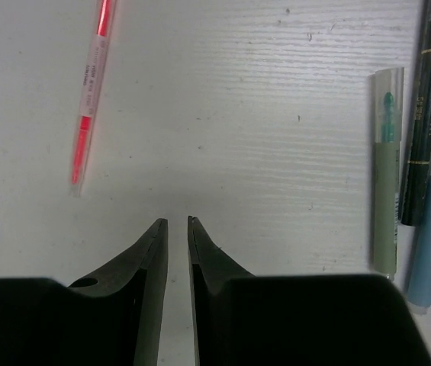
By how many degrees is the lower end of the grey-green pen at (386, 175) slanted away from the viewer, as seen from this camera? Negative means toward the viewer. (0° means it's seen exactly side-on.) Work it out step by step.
Ends: lower (384, 279); upper (388, 69)
Axis, upper to lower (right, down, forward): (0.05, 0.99, 0.13)
Result: 7
